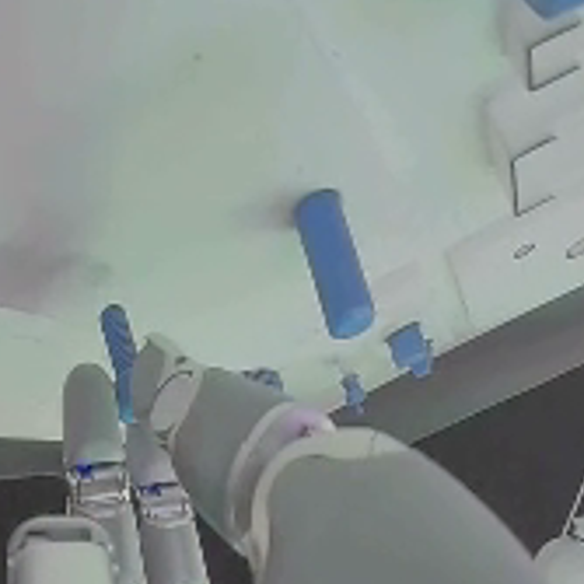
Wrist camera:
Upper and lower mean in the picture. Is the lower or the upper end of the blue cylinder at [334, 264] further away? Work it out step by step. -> Ends: lower [356, 335]; upper [310, 193]
Axis, upper to lower (right, down, forward): (0.29, 0.83, -0.48)
Result: Upper
